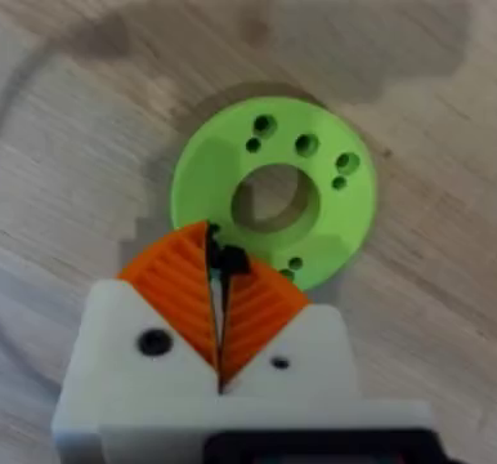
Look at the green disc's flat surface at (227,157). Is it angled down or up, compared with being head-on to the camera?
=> Down
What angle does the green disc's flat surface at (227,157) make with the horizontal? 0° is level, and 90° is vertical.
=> 3°
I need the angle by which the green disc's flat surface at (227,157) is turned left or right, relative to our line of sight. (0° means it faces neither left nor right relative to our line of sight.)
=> 5° right
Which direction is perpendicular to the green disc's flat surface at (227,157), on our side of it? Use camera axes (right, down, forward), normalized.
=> (0.12, 0.40, -0.91)
